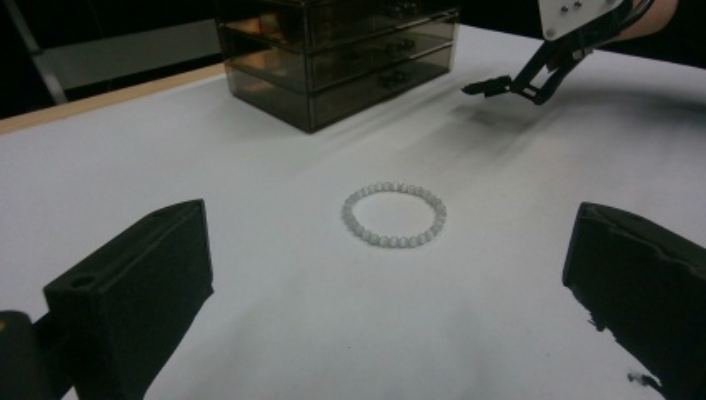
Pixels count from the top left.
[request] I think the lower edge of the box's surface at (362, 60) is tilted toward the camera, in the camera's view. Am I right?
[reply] no
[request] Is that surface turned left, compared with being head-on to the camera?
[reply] no
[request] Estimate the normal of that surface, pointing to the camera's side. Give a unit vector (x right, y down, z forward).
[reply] (0.72, 0.41, -0.56)
